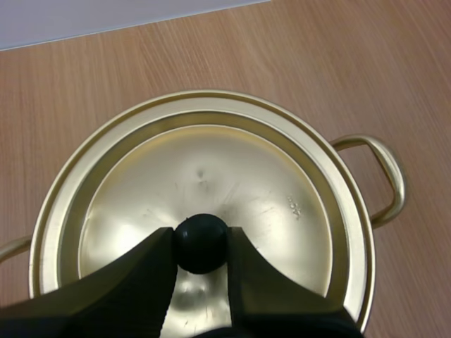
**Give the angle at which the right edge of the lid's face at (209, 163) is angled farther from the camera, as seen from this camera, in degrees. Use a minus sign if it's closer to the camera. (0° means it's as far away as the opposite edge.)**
-4

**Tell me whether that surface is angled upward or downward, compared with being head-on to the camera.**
up

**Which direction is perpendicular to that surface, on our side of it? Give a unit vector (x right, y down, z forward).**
(-0.01, -0.25, -0.97)

